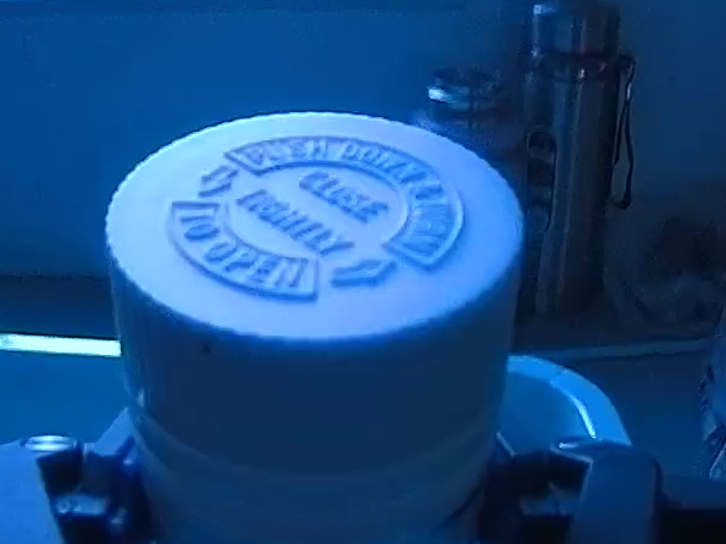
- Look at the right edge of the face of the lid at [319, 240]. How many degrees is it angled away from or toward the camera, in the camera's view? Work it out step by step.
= Normal (right, down, forward): x=0.03, y=-0.71, z=-0.70
Result: 0°.
